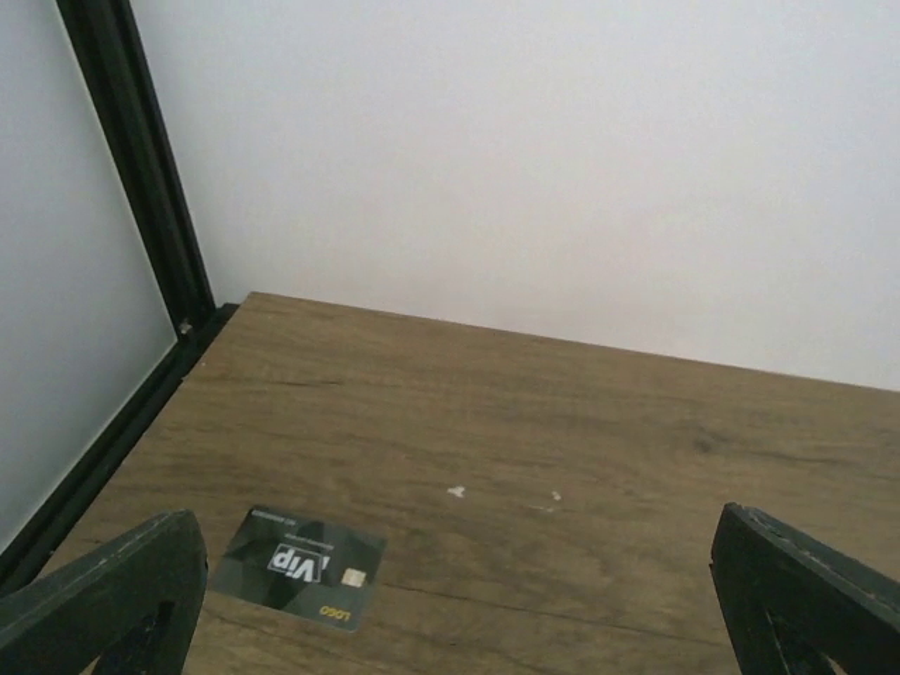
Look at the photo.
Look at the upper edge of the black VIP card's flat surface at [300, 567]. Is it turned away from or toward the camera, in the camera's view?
away
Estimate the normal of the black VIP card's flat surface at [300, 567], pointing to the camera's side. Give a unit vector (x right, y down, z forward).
x=0.06, y=-0.75, z=-0.66
